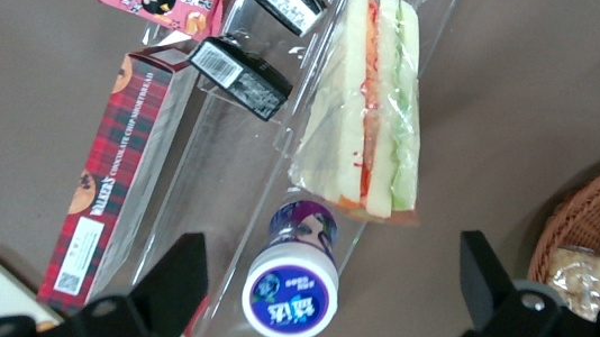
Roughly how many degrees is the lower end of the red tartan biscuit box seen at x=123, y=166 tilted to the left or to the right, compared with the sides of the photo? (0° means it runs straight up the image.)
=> Left by 20 degrees.
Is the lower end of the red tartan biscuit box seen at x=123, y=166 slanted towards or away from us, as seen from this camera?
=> Away.
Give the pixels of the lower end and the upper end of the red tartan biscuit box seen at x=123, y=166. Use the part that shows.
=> x=69, y=311 and x=167, y=45
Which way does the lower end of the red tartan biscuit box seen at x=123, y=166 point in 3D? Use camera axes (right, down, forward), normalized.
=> (-0.37, 0.85, 0.36)
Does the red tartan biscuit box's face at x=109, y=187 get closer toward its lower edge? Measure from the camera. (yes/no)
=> No.
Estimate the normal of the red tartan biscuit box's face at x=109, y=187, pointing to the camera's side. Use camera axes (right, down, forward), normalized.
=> (-0.06, 0.37, -0.93)
